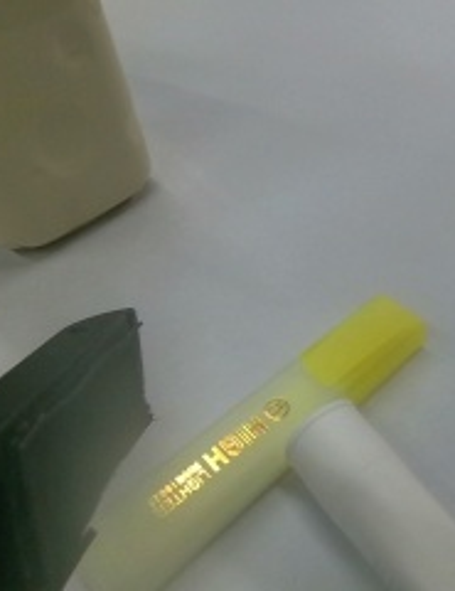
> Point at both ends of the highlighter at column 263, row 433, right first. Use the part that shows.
column 409, row 306 and column 87, row 587
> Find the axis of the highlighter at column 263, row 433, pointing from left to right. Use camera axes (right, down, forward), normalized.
[0.77, -0.54, 0.34]
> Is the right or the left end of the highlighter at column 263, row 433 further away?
the right end
